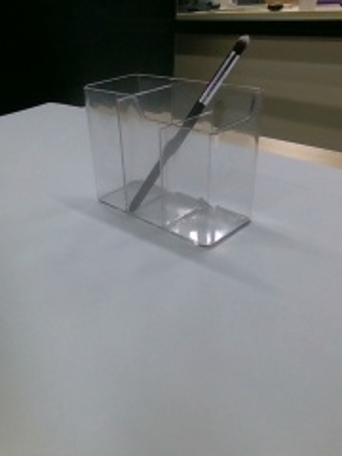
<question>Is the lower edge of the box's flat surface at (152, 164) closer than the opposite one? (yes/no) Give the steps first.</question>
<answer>Normal (right, down, forward): x=-0.67, y=0.41, z=-0.63
Result: no</answer>
